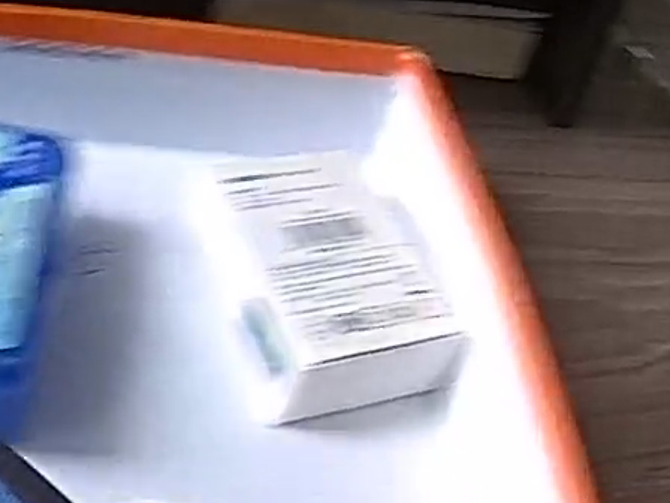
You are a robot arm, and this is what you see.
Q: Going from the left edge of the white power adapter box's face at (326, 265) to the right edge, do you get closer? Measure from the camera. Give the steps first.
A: Normal (right, down, forward): (0.31, -0.68, -0.66)
Result: No
